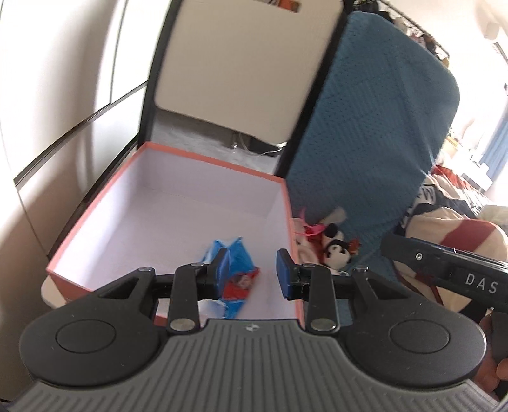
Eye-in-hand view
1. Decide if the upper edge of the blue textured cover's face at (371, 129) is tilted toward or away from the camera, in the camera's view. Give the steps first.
Normal (right, down, forward): (0.02, 0.54, -0.84)
Result: toward the camera
